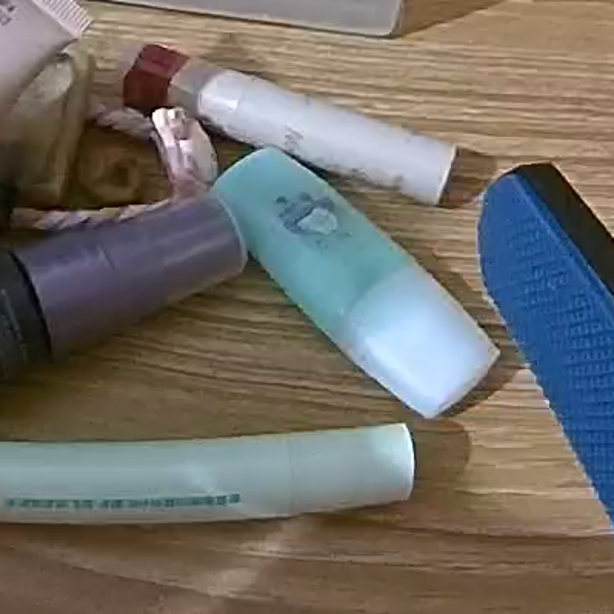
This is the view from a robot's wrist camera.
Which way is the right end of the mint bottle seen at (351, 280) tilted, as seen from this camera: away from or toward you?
Toward me.
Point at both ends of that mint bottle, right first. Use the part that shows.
(474, 390) and (229, 167)
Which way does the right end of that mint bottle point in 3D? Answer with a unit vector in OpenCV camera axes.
[0.68, 0.67, -0.30]
